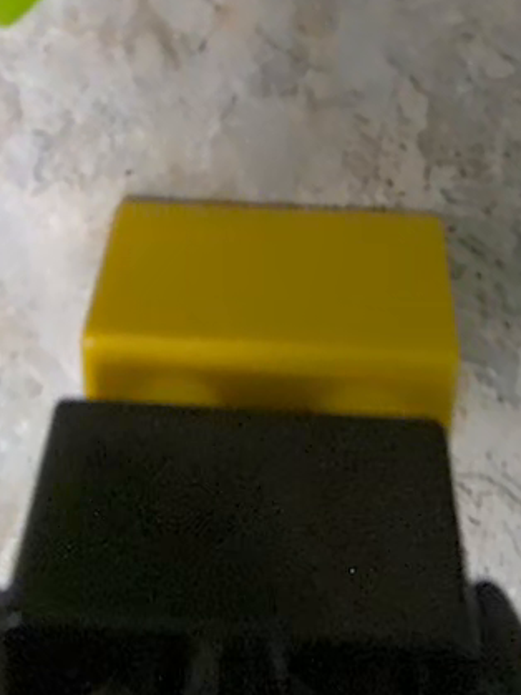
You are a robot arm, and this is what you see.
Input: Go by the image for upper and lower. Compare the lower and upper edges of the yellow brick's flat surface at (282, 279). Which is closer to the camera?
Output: the lower edge
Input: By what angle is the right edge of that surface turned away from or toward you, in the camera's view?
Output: away from me by 4 degrees
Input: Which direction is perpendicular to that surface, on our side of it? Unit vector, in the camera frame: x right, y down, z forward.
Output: [0.05, -0.58, -0.81]
